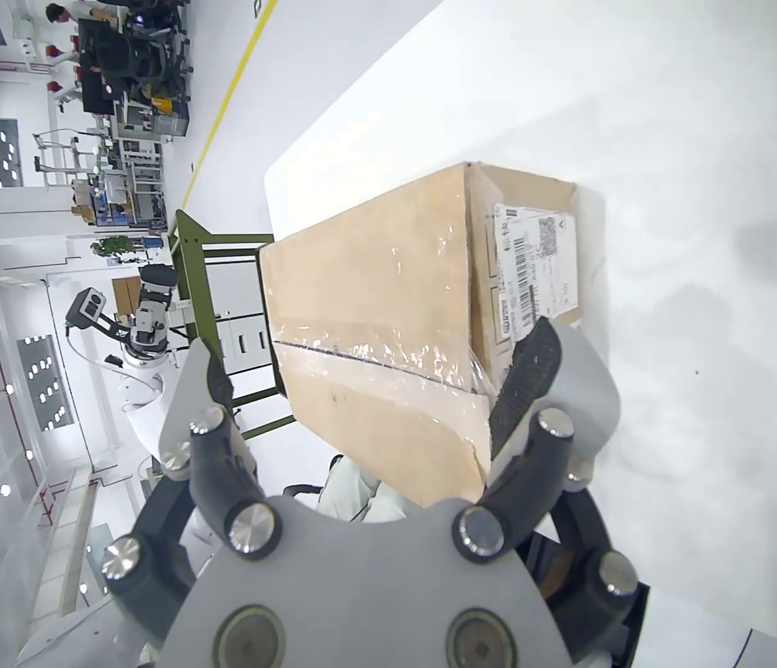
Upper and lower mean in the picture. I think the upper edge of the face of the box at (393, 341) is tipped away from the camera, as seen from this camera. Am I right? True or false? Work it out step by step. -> Normal (right, down, forward): x=-0.76, y=0.23, z=-0.61
Result: False.
